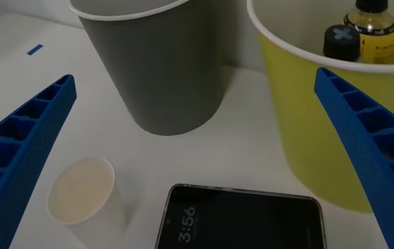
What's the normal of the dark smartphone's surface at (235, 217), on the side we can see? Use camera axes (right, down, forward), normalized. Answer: [-0.18, -0.61, -0.77]
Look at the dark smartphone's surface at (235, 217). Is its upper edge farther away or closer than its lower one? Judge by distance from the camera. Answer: Farther away.
